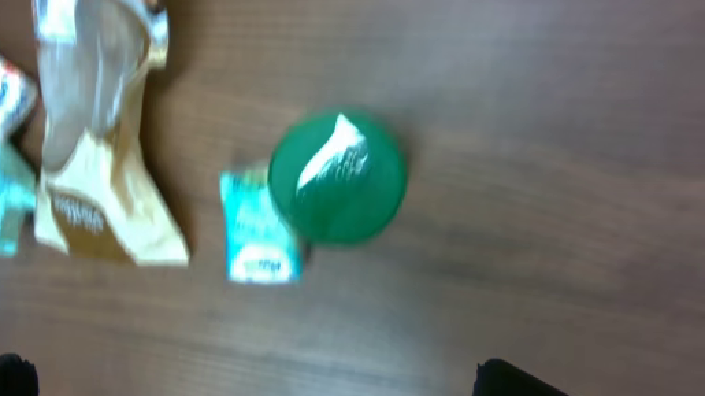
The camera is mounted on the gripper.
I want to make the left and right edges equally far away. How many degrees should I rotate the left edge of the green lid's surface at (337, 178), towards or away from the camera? turn it towards the camera by 9 degrees
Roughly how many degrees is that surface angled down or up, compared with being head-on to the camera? down by 7 degrees
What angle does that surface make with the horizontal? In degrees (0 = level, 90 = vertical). 1 degree
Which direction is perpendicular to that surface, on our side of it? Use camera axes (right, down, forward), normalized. [-0.12, 0.17, -0.98]
